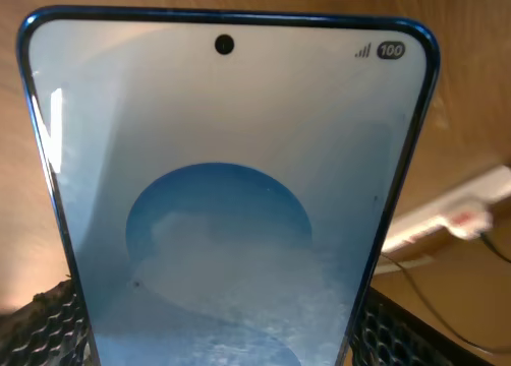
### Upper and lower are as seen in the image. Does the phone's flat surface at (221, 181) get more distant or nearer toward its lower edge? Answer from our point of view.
more distant

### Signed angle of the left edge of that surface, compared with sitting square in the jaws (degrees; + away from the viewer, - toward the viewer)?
2

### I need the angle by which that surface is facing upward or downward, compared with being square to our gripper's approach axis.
down by 1°

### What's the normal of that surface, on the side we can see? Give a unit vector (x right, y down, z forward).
(0.05, 0.46, -0.89)

